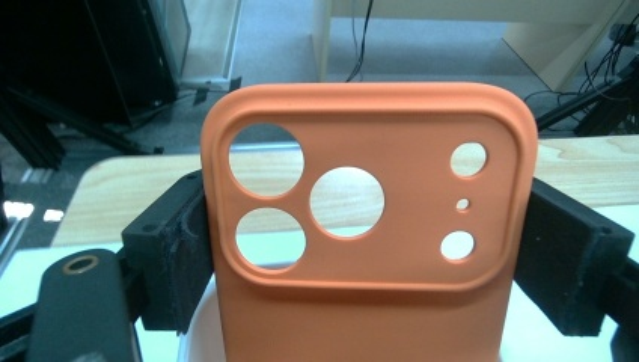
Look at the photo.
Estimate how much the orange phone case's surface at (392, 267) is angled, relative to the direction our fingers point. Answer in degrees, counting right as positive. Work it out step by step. Normal (right, down, forward): (-0.05, 0.24, -0.97)
Fingers: (0.00, -0.32, 0.95)
Result: -3
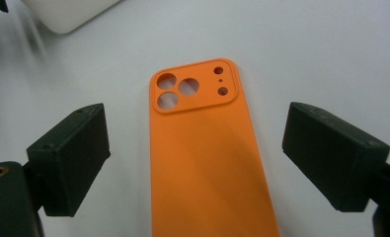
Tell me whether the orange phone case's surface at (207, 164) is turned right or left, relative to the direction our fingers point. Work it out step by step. Normal (right, down, forward): (-0.15, -0.44, -0.88)
Fingers: (-0.07, -0.29, 0.95)
Result: Left.
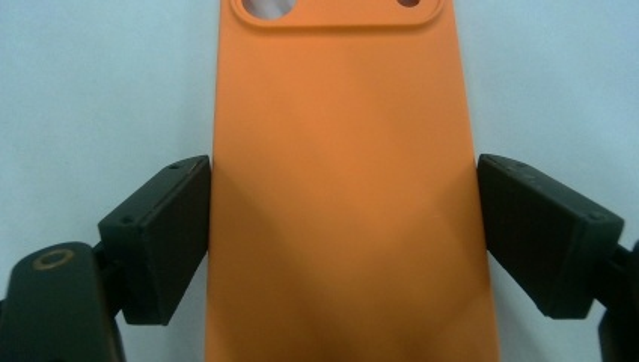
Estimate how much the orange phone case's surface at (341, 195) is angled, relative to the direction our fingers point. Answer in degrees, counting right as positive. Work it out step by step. Normal (right, down, forward): (-0.02, -0.21, -0.98)
Fingers: (-0.01, -0.29, 0.96)
Result: -2
